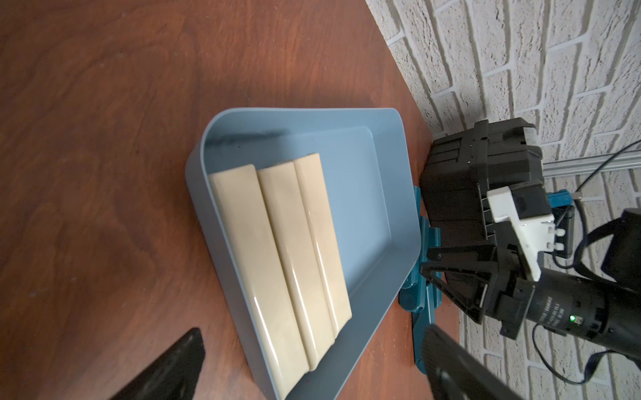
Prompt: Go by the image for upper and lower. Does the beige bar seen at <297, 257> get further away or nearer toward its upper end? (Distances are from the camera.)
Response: Nearer.

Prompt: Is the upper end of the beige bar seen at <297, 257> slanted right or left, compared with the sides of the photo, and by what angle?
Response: 14 deg left.

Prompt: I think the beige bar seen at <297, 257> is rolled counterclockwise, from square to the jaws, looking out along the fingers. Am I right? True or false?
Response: True.

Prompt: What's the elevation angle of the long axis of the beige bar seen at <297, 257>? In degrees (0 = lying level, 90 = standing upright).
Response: 2 deg.

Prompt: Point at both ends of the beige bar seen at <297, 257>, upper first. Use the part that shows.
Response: <275, 165> and <324, 366>

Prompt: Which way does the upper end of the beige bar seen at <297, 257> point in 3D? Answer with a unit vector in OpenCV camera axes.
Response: (-0.22, -0.96, -0.19)

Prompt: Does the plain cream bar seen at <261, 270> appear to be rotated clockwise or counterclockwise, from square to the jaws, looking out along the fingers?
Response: Counterclockwise.

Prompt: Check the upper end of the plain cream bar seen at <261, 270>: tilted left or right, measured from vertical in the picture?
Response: Left.

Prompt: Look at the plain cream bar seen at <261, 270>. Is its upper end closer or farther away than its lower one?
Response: Closer.

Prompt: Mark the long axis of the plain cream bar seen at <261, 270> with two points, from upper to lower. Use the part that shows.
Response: <233, 168> and <295, 392>

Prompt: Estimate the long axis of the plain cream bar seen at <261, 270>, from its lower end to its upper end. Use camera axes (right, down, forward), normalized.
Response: (-0.21, -0.96, -0.20)

